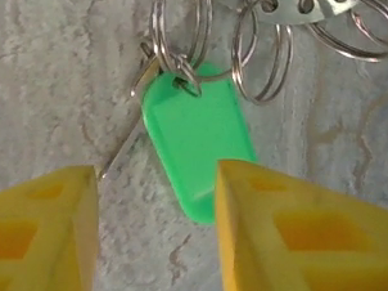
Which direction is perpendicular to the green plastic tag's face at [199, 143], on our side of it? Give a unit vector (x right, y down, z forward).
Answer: x=0.35, y=0.46, z=-0.82
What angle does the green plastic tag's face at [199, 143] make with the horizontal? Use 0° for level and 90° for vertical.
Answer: 7°
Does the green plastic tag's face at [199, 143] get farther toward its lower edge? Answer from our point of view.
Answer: Yes
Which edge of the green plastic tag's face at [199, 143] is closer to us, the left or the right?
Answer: Left
